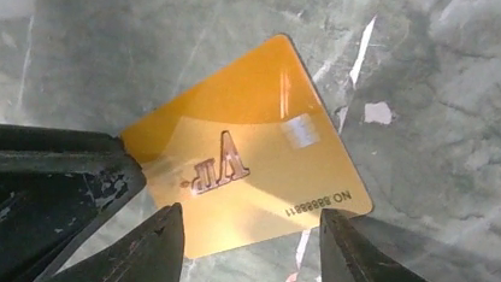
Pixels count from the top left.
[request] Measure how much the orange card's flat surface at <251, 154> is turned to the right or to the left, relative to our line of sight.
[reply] 38 deg to the left
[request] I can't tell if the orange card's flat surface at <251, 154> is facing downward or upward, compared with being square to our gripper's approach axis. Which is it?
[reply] upward
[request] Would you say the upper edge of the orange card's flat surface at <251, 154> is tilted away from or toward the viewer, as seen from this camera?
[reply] toward the viewer
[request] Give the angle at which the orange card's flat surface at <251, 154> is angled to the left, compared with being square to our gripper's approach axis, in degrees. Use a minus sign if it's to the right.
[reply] 35
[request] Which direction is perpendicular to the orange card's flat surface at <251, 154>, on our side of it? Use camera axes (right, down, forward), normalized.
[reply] x=-0.57, y=0.36, z=-0.74
